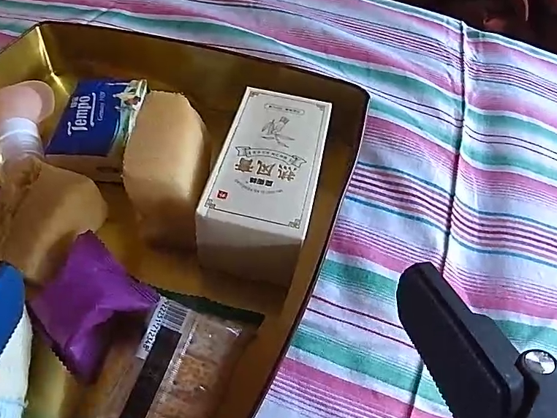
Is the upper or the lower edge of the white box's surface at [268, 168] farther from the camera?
upper

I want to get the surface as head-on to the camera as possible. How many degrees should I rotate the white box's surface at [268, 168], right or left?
turn it 5° left

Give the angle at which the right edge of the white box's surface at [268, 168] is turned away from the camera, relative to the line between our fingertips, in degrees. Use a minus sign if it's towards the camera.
-2

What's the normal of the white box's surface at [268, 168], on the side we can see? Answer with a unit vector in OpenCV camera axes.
[0.08, -0.58, -0.81]

